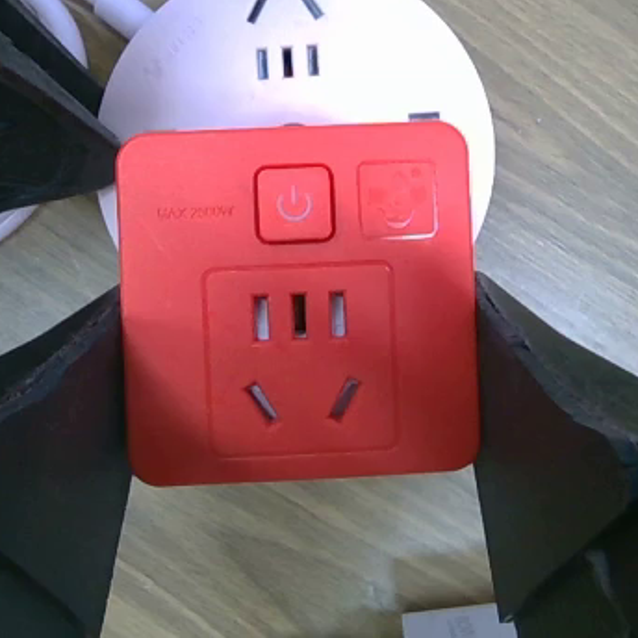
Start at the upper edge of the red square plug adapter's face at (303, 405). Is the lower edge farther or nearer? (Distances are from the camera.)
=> Farther.
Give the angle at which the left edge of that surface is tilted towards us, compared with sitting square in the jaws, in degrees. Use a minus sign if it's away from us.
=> 2
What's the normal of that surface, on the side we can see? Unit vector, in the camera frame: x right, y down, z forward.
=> x=0.01, y=0.15, z=-0.99
